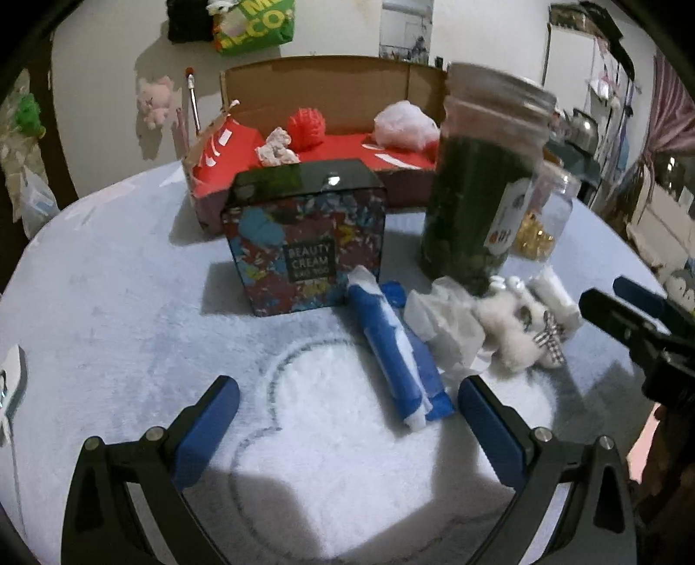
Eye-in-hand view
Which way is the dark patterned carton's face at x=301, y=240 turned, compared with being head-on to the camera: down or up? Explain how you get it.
Normal (right, down, forward): (0.22, 0.67, -0.71)
Result: Down
